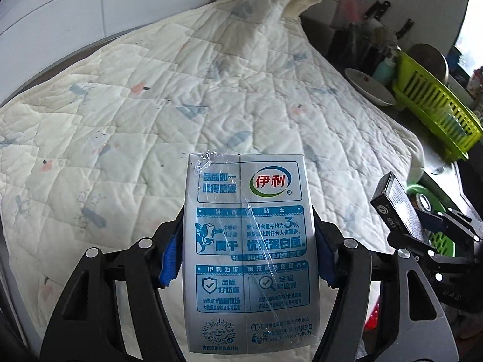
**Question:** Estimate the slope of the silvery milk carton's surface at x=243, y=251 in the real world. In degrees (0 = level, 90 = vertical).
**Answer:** 13 degrees

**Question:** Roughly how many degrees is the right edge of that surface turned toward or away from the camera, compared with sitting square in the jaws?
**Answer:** 2 degrees away

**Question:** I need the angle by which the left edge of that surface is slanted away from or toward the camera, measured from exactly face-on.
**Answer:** 2 degrees toward

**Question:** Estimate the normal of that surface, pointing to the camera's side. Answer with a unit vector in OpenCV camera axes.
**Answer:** x=0.02, y=-0.35, z=-0.94

